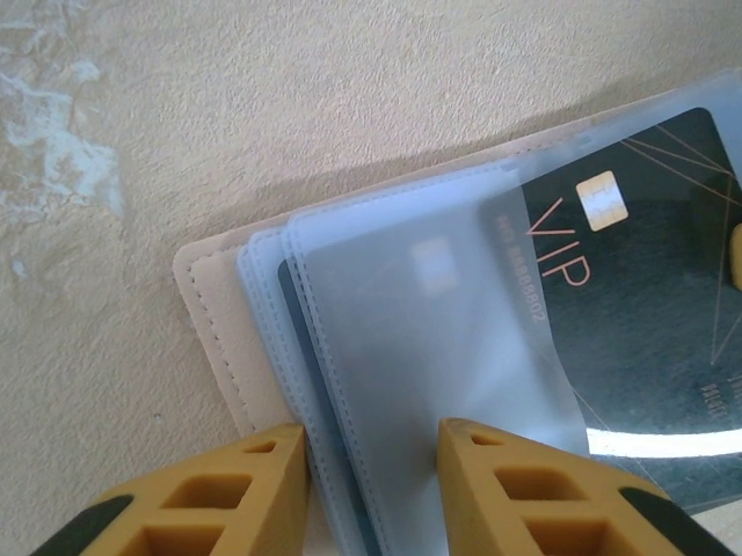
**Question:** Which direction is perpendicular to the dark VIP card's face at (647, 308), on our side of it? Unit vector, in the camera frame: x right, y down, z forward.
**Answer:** x=0.03, y=0.10, z=-0.99

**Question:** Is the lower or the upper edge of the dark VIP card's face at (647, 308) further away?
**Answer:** lower

